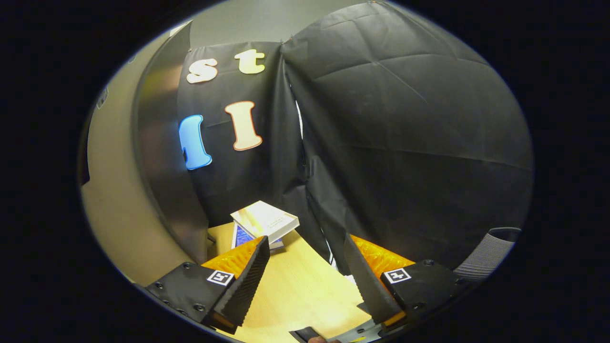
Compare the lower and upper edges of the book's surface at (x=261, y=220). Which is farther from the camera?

Upper.

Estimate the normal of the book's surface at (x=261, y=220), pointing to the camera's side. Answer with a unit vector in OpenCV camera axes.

[-0.15, -0.93, -0.34]

